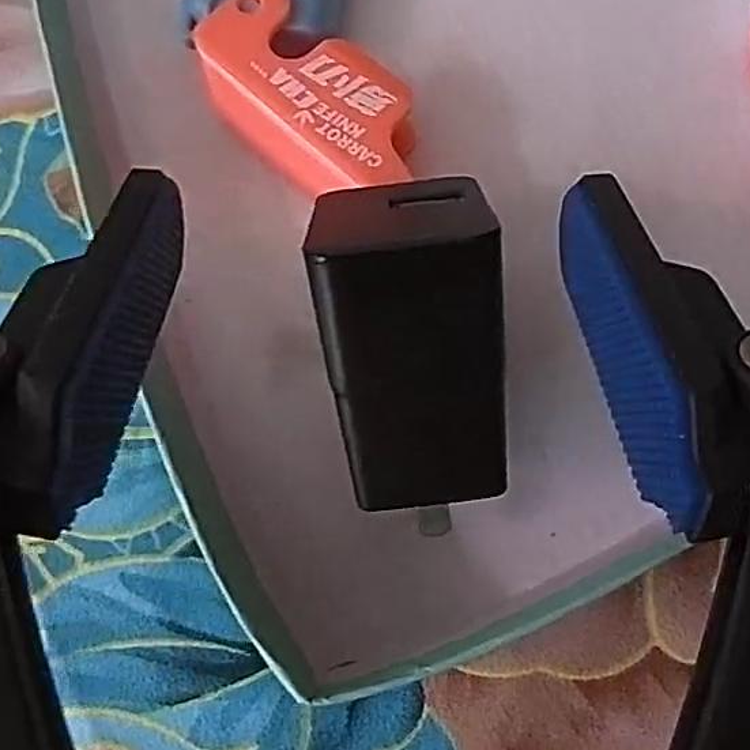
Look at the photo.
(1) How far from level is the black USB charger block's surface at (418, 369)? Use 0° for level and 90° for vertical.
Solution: 41°
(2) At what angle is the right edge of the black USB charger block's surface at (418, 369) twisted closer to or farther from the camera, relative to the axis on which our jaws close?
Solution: farther from the camera by 2°
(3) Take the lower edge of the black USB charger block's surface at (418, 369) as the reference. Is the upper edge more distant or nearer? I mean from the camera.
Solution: nearer
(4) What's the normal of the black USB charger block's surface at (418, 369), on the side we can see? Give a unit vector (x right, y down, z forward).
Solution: (0.05, 0.54, -0.84)
